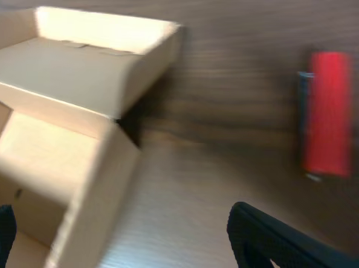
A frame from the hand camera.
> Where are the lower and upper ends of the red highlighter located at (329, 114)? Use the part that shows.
(325, 177) and (332, 49)
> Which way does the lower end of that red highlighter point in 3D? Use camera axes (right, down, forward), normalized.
x=-0.13, y=0.98, z=-0.16
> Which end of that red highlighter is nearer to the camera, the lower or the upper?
the lower end
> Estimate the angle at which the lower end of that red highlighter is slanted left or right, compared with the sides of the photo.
3 degrees left
